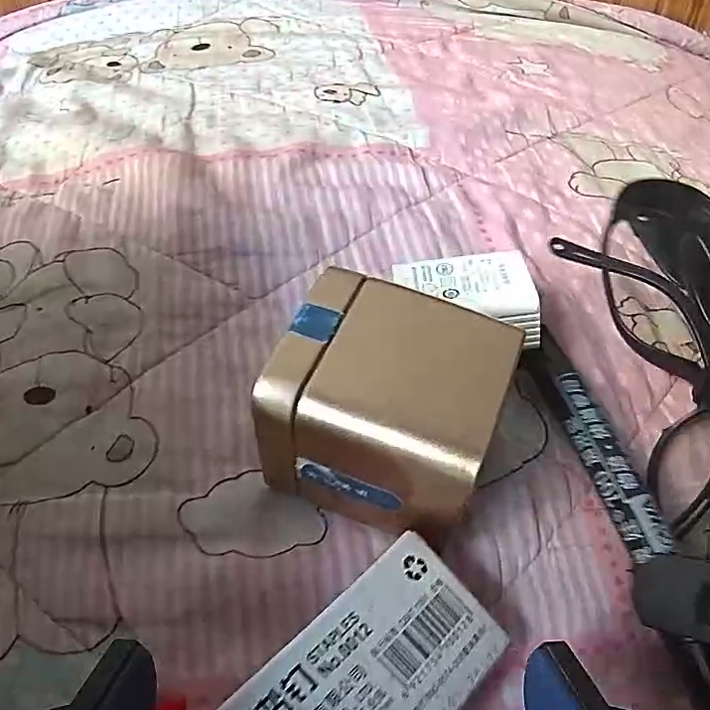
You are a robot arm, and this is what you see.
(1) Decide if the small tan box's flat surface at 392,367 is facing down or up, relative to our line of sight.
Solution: Up
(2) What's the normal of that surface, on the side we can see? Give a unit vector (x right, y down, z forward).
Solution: (0.04, -0.59, -0.81)
